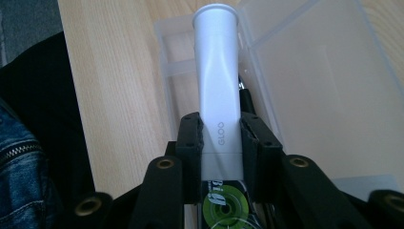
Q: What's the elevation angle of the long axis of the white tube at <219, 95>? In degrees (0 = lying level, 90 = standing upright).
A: 5 degrees
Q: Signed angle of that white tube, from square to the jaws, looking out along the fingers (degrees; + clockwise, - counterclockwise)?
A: -3
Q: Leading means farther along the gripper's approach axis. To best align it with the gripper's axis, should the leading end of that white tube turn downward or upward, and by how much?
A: Turn it 63 degrees downward
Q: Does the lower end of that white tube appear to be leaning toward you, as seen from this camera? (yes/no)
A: Yes
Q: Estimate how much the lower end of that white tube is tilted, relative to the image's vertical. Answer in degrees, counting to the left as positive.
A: -3
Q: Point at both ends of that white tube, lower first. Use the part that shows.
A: <223, 180> and <213, 4>
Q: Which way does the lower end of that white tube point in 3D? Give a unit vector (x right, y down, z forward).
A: (0.04, 0.98, -0.17)
